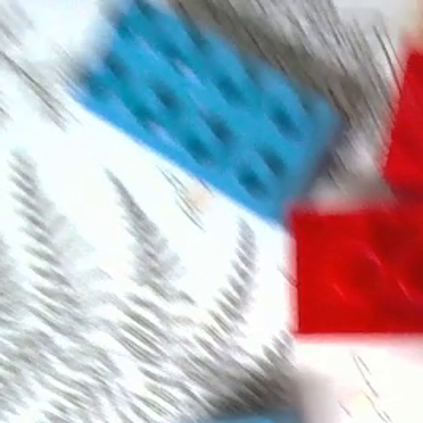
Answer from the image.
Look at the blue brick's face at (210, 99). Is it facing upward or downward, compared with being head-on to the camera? upward
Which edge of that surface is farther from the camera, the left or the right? the left edge
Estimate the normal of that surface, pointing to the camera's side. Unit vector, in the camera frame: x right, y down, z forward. x=-0.42, y=-0.15, z=-0.90
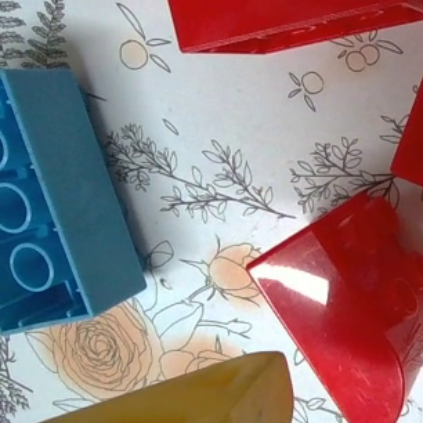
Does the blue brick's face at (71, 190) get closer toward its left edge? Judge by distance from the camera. yes
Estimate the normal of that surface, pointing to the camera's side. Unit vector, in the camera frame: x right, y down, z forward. x=0.77, y=-0.20, z=-0.60
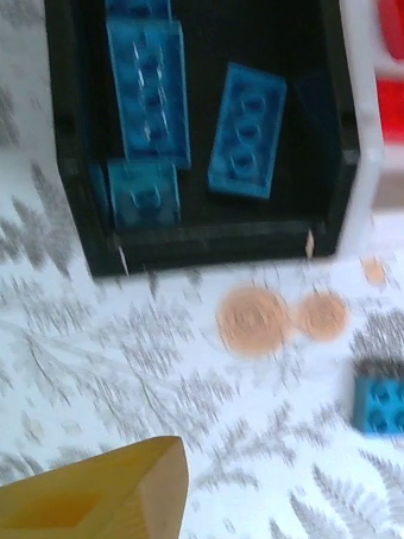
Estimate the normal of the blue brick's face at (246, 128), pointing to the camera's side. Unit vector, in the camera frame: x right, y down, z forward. x=-0.02, y=-0.08, z=-1.00
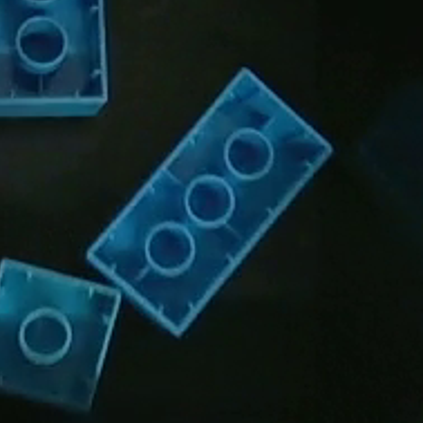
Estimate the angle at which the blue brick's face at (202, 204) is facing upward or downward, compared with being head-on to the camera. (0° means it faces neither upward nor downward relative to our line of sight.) 8° upward
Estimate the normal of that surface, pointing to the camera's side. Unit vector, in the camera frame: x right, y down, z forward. x=0.21, y=-0.13, z=-0.97
